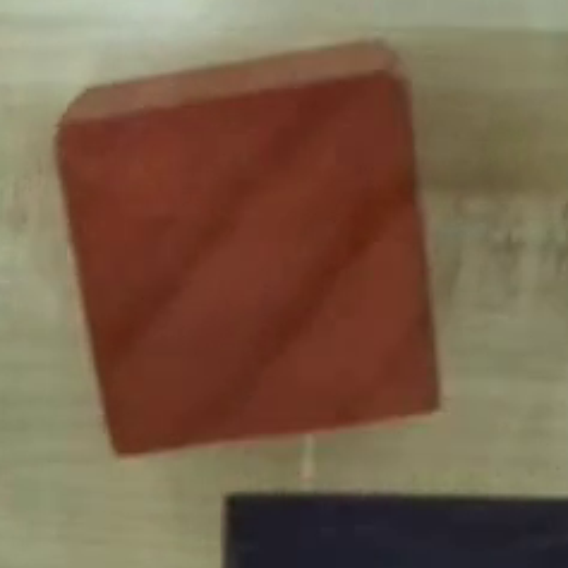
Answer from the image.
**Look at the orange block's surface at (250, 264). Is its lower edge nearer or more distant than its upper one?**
more distant

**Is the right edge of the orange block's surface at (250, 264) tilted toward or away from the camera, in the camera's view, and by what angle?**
3° toward

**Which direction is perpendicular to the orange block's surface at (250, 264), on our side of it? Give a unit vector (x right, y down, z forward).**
(-0.03, 0.21, -0.98)

